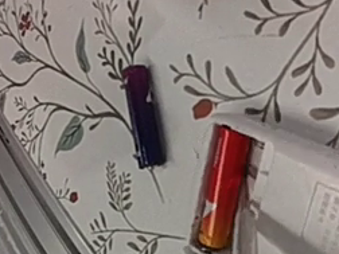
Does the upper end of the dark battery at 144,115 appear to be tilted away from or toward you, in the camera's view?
away from me
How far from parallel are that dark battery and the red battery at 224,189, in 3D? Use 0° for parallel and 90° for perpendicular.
28°
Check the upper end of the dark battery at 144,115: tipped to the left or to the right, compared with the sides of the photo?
to the left
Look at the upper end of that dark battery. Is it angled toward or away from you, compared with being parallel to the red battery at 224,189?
away from me
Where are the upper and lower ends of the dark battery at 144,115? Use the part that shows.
134,65 and 154,166
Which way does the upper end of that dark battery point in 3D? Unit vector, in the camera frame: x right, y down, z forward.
[-0.21, -0.97, 0.13]
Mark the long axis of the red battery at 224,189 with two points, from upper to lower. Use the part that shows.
237,129 and 210,249
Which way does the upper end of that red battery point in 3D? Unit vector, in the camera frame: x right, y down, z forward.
[0.19, -0.97, -0.15]
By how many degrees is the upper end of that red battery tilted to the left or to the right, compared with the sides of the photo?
13° to the right
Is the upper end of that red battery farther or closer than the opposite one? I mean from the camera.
closer
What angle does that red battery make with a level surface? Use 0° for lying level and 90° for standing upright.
2°
